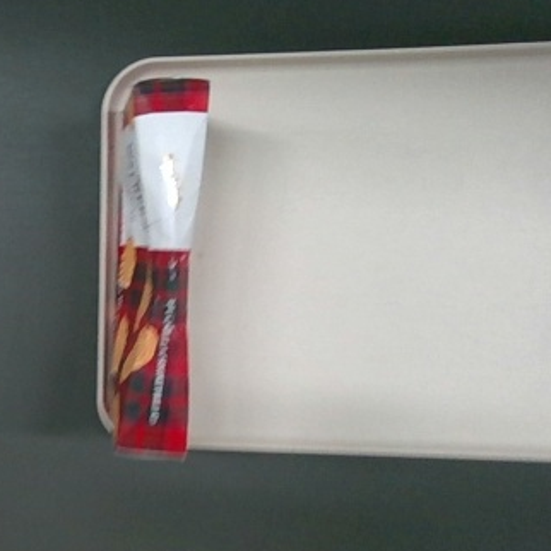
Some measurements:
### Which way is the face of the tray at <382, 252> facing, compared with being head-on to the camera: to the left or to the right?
right

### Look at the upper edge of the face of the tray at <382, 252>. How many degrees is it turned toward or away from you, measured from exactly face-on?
toward by 3 degrees

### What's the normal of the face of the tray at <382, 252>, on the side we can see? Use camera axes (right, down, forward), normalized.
x=0.22, y=0.07, z=-0.97

